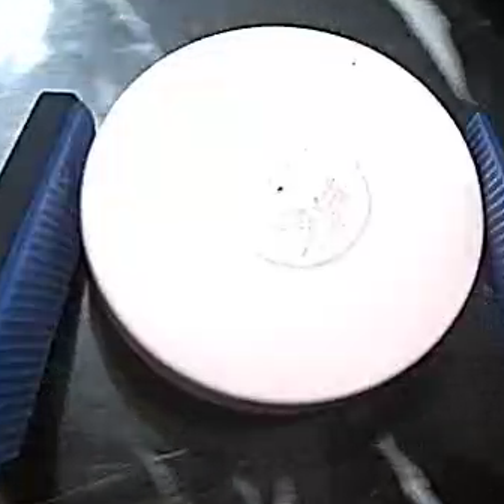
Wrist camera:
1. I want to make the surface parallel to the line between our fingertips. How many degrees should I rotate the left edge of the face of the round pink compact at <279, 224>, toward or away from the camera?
Turn it 6 deg away from the camera
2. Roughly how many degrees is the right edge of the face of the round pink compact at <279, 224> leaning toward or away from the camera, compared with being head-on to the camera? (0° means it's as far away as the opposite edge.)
7 deg away from the camera
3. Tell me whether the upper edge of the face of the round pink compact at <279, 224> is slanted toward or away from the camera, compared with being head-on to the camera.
Away from the camera
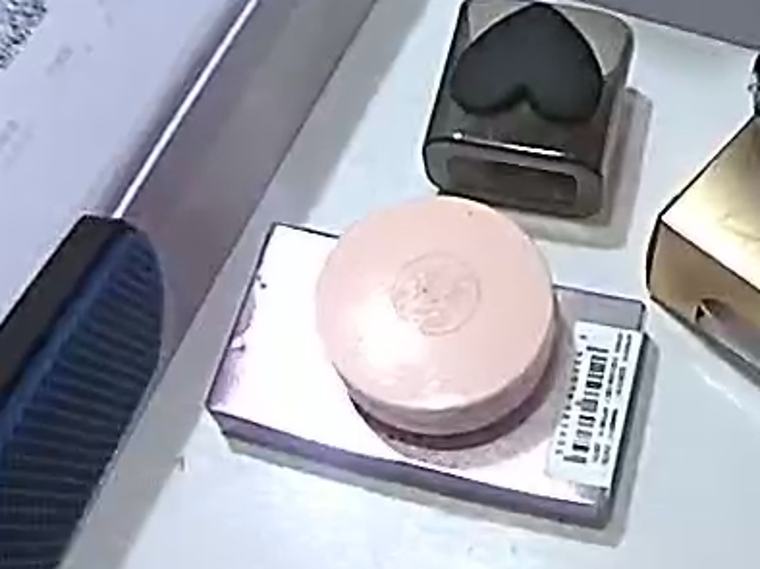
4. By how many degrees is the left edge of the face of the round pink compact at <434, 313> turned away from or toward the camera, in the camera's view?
5 deg away from the camera
